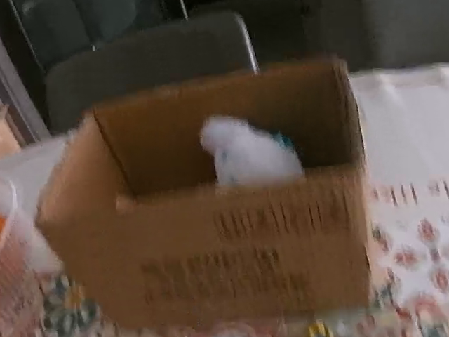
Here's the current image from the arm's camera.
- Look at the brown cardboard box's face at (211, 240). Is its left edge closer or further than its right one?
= Further
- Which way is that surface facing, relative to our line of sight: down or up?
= Down
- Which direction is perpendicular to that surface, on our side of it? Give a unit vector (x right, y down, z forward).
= (-0.11, 0.65, -0.75)
